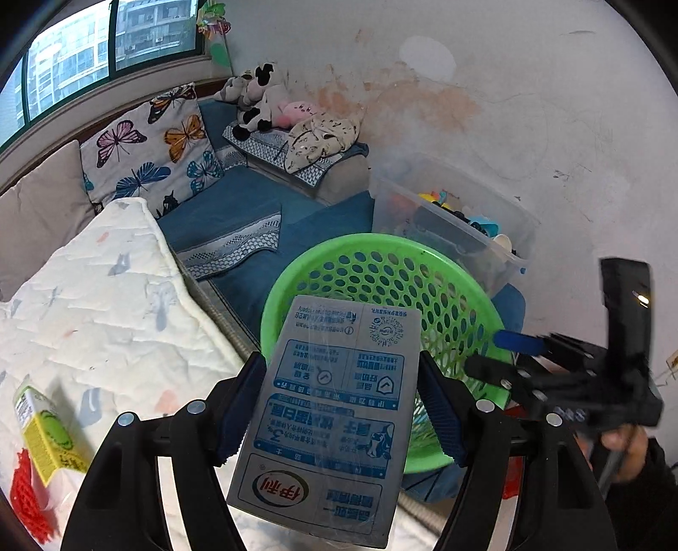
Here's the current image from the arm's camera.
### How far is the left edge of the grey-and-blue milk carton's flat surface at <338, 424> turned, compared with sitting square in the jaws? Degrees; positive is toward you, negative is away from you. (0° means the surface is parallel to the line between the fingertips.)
-4

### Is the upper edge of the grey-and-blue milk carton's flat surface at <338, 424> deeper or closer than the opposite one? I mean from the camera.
Deeper.

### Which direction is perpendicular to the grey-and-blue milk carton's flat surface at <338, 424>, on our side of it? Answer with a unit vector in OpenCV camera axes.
[-0.05, -0.70, -0.72]

